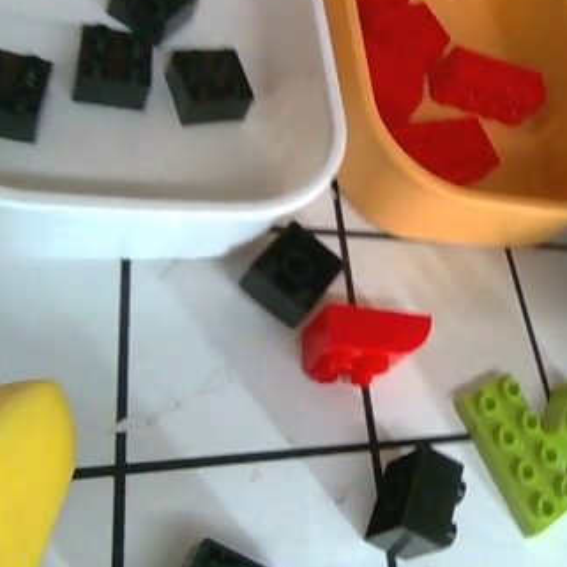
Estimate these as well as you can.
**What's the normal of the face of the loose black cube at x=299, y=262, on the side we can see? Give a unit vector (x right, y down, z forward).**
x=0.26, y=-0.29, z=-0.92

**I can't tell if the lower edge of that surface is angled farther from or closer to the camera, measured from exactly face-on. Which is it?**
closer

